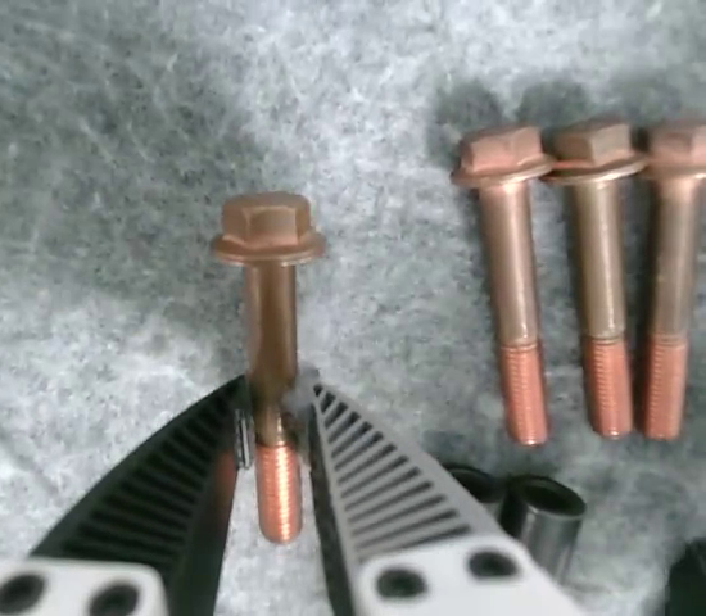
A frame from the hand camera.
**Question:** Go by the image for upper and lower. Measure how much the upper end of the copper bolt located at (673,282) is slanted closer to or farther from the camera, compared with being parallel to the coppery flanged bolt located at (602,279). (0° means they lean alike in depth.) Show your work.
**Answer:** Ends: upper (681,121); lower (663,439)
Axis, lower to upper (right, down, forward): [-0.14, -0.92, -0.37]
Other ends: upper (591,120); lower (614,438)
Other axis, lower to upper: [-0.22, -0.90, -0.39]
Result: 3° farther from the camera

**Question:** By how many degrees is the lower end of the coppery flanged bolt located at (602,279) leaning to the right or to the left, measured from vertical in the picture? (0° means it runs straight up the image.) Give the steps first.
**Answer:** Ends: lower (614,438); upper (591,120)
Result: 4° to the right

